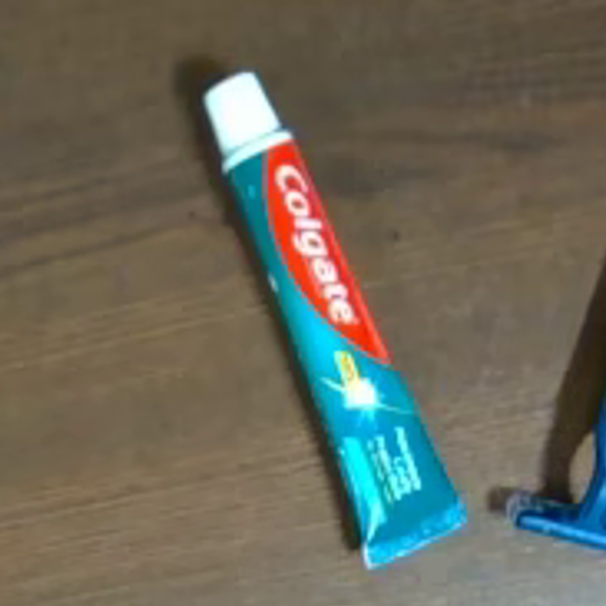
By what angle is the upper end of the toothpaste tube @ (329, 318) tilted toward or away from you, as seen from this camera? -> Toward me by 2 deg
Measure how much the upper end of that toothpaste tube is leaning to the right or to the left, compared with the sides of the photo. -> To the left by 22 deg
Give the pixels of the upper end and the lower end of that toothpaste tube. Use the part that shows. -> (230, 77) and (422, 548)
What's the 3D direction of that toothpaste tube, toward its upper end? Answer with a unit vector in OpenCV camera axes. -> (-0.39, -0.92, -0.01)
